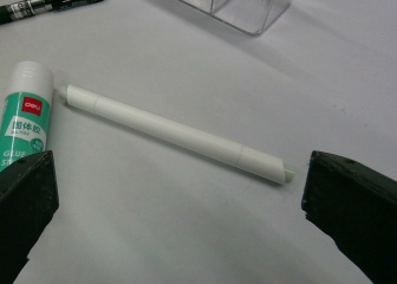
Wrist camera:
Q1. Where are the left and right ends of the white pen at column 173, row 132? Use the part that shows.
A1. column 60, row 89 and column 293, row 178

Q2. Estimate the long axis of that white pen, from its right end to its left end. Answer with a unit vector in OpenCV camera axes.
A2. (-0.93, -0.36, 0.07)

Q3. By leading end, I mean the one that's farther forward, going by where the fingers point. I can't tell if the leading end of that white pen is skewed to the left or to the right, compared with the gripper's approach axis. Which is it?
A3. left

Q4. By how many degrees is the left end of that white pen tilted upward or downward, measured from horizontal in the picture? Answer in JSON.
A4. {"direction": "up", "degrees": 21}

